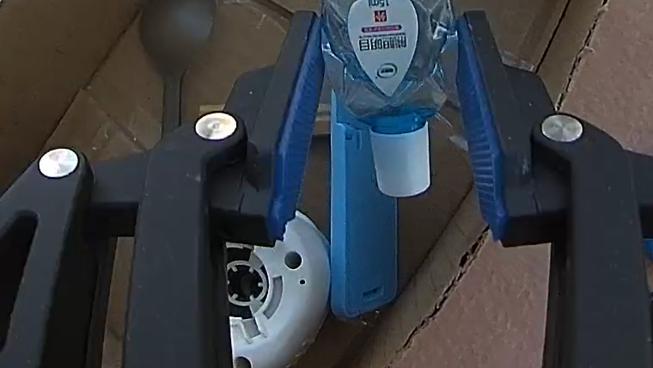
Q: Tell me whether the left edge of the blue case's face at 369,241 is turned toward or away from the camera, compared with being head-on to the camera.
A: Toward the camera
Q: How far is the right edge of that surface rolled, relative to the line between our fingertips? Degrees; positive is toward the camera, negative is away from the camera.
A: -56
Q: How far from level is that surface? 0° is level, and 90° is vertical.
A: 61°
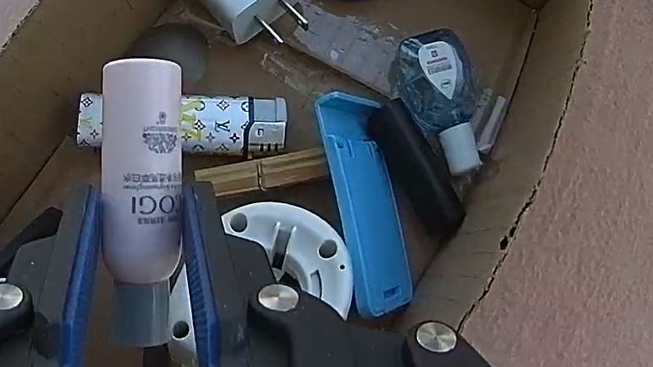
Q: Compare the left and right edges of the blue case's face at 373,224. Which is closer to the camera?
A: The left edge
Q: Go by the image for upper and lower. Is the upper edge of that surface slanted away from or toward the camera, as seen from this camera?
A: Away from the camera
